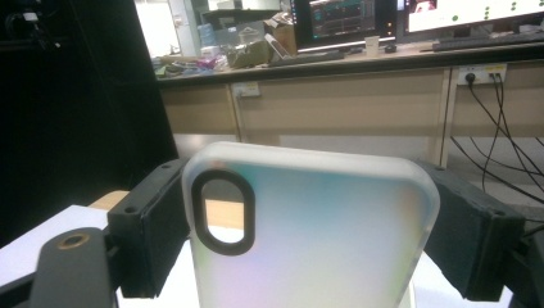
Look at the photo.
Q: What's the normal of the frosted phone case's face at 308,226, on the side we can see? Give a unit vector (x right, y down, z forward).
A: (-0.11, 0.39, -0.91)
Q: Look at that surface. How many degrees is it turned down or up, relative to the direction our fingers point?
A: 5° down
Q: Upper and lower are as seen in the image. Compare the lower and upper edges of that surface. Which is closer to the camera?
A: the upper edge
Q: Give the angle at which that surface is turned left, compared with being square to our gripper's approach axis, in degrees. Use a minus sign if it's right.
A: 7
